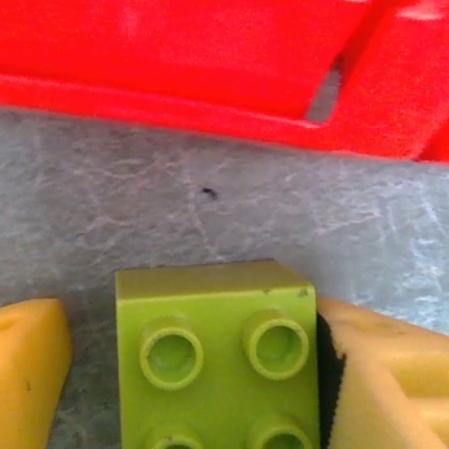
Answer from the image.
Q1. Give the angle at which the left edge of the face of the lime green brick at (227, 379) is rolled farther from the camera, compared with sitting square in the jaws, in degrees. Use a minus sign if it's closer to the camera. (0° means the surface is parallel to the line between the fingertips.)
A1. -3

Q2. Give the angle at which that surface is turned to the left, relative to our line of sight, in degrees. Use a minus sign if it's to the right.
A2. -9

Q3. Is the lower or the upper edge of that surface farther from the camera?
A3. Lower

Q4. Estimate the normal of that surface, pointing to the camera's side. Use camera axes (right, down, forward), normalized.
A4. (0.15, 0.18, -0.97)

